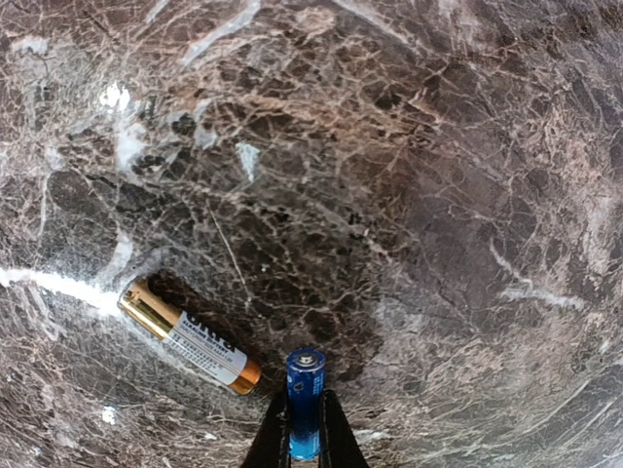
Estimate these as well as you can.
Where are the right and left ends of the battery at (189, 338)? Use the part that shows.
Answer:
(257, 382) and (123, 290)
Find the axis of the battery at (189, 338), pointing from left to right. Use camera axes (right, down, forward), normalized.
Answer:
x=0.75, y=0.61, z=0.25
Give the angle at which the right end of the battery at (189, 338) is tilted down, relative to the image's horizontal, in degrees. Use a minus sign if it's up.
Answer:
35
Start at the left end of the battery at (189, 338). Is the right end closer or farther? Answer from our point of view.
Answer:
Farther
